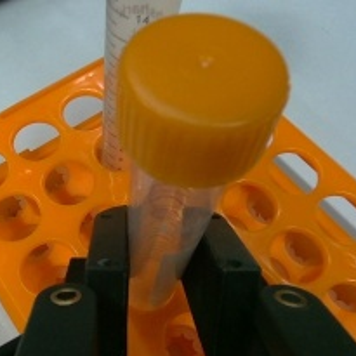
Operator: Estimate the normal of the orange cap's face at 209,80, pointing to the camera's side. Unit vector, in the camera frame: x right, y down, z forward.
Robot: x=0.14, y=-0.53, z=-0.84
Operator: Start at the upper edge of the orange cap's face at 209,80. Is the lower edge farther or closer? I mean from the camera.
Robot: closer
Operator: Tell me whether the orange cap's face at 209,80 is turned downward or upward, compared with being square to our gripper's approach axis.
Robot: up
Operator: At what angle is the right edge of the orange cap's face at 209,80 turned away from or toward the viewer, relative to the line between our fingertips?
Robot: 0°
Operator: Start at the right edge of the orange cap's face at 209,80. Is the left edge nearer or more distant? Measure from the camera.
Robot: nearer
